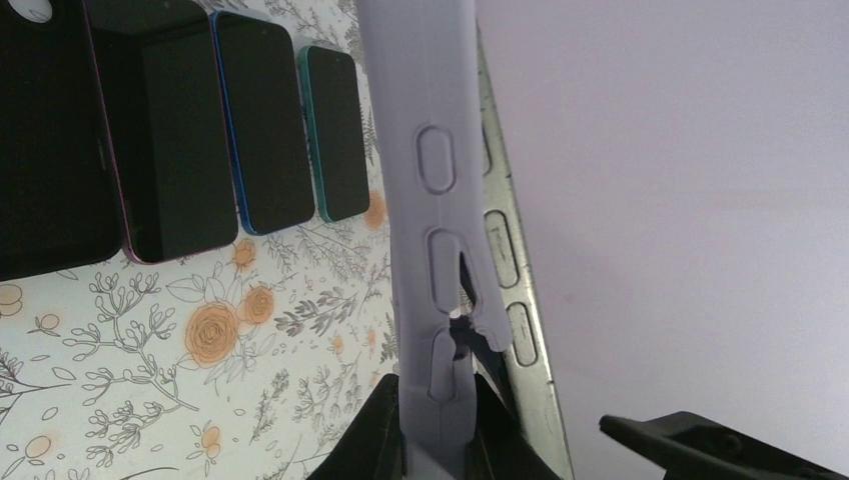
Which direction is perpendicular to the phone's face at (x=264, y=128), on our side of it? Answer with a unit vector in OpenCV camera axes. (0.91, 0.01, -0.42)
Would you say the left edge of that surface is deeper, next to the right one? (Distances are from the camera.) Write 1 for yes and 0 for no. 0
